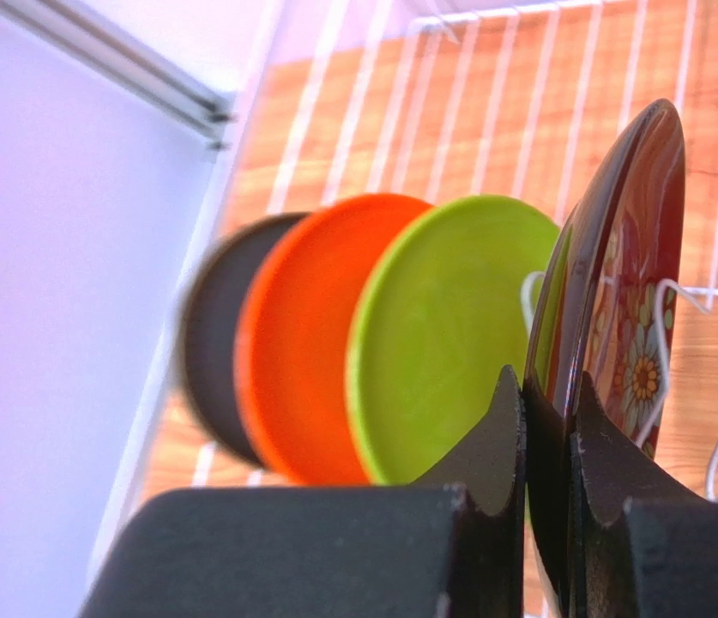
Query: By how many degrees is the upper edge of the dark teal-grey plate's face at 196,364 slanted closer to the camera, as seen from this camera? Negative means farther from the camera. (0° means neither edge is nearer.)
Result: 0
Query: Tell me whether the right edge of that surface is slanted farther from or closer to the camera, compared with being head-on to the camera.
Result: farther
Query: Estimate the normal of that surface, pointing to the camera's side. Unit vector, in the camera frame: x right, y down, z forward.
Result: (0.58, -0.07, -0.82)
